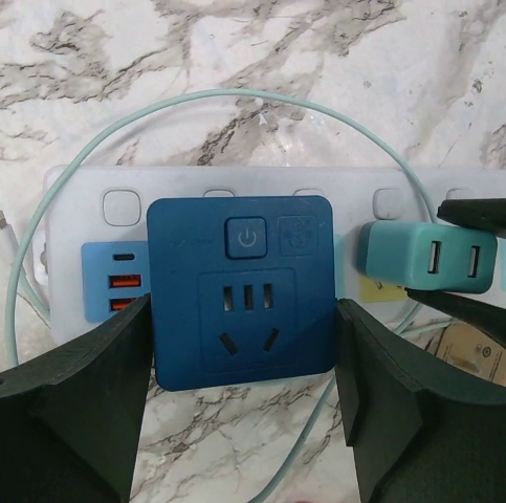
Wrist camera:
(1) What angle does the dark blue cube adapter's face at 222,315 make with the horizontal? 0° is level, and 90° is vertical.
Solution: 1 degree
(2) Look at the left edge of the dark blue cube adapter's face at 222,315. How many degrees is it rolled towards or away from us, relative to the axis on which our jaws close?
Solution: Towards by 13 degrees
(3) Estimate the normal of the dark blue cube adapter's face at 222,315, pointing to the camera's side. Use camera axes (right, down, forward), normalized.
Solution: (0.19, 0.01, -0.98)
